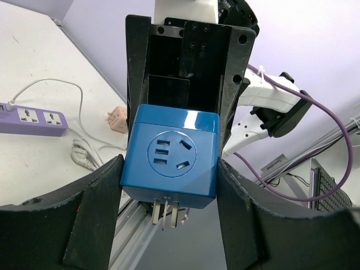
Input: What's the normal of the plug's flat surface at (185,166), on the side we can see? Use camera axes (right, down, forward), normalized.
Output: (0.03, -0.44, -0.90)
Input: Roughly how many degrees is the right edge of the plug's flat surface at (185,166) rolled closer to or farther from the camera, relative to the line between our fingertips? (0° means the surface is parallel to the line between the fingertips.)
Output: 1 degree farther from the camera.
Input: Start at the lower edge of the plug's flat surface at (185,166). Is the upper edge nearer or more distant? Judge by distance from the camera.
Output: More distant.
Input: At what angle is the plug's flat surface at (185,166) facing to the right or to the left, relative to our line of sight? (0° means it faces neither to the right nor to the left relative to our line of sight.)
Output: 3 degrees to the right.
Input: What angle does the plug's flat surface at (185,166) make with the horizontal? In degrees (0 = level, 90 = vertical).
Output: 52 degrees.
